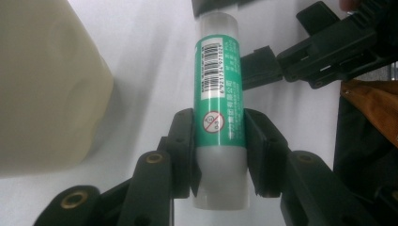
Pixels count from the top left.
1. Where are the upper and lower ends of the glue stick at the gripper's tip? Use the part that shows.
[216, 12] and [221, 209]
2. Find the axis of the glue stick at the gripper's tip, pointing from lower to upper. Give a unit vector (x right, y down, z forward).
(0.01, -0.95, 0.32)
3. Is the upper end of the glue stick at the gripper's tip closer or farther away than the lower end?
farther away
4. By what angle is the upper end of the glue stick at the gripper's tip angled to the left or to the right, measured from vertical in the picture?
2° to the left
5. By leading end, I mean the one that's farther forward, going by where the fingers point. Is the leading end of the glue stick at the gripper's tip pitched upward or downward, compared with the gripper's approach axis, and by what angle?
54° upward
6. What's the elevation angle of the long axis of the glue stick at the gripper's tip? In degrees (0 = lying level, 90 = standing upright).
4°
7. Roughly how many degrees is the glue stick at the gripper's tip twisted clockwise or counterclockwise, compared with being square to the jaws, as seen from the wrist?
0°
